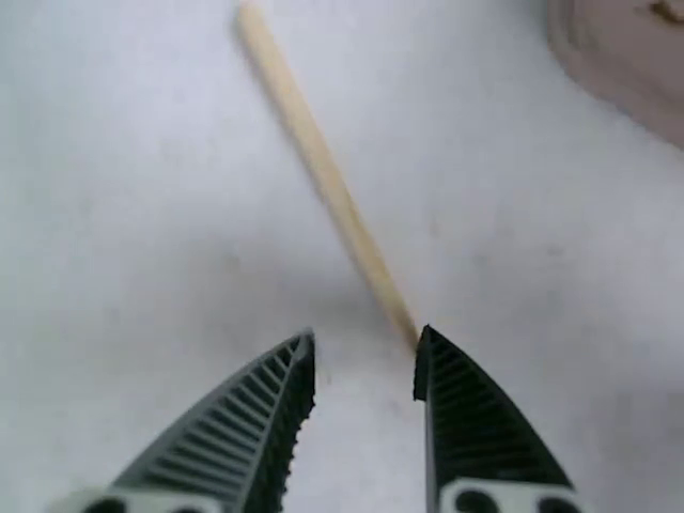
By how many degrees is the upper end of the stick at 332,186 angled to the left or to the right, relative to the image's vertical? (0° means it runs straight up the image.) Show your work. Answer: Ends: upper 241,4; lower 413,348
Result: left by 27 degrees
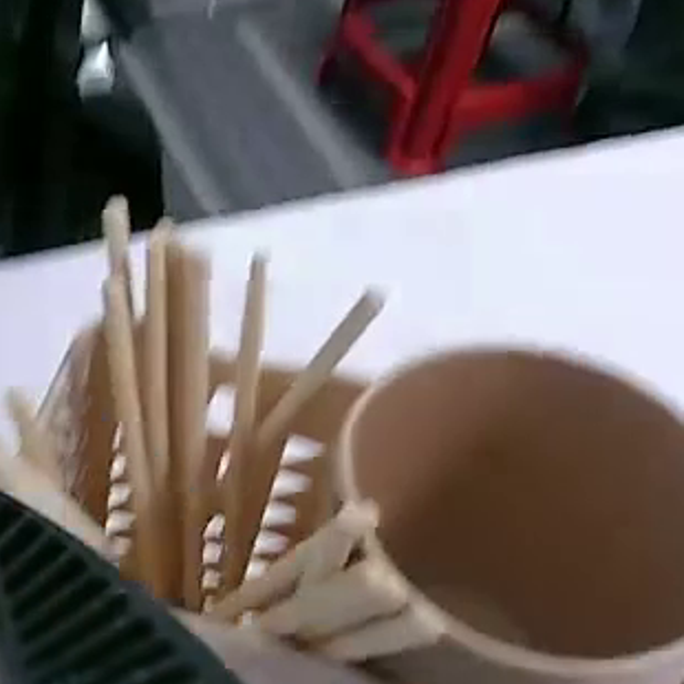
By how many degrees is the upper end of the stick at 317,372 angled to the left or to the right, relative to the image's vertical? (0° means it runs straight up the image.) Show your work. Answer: Ends: upper 378,295; lower 258,446
Result: right by 38 degrees
